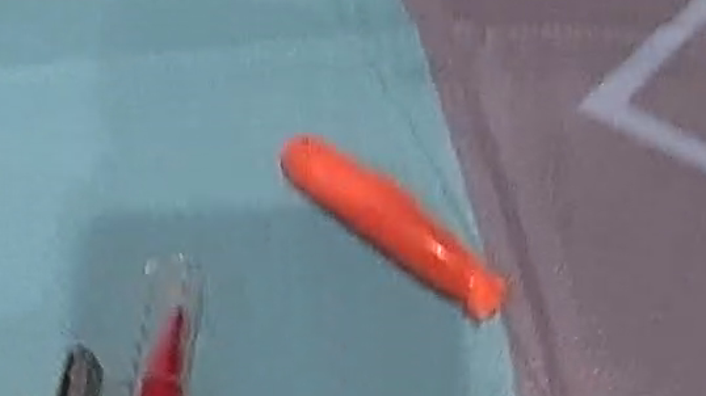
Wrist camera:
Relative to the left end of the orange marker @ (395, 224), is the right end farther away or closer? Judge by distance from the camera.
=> closer
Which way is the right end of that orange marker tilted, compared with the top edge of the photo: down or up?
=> down
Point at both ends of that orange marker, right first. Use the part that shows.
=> (500, 311) and (286, 141)
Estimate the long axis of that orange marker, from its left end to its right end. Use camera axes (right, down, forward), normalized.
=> x=0.78, y=0.57, z=-0.24
